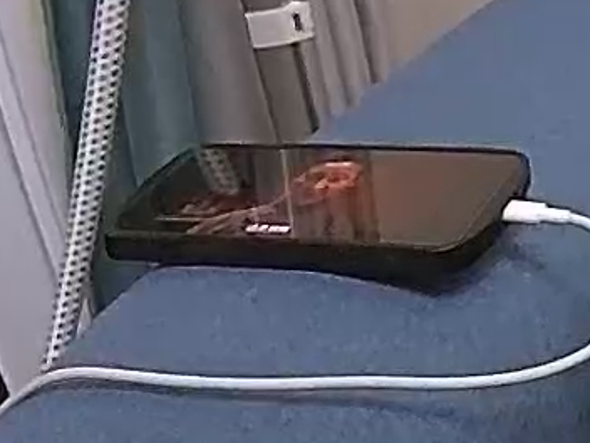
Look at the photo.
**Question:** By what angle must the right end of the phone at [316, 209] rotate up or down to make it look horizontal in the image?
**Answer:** 0°

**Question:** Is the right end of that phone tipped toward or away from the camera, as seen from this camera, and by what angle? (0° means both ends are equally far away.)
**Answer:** Toward the camera by 28°

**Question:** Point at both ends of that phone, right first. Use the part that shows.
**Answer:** [529, 213] and [106, 210]

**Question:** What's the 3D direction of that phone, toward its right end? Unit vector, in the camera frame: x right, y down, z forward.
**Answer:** [0.88, 0.02, -0.47]

